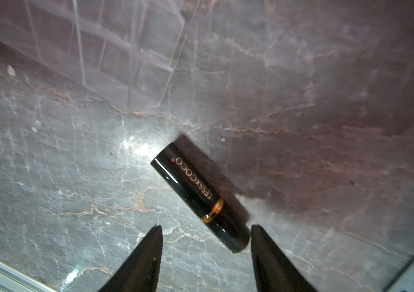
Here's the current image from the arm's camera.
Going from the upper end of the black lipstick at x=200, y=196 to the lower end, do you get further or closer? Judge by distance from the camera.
further

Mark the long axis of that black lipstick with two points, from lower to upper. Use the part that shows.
x=245, y=246 and x=160, y=152

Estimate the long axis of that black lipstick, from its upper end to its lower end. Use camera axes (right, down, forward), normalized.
(0.68, 0.72, 0.08)

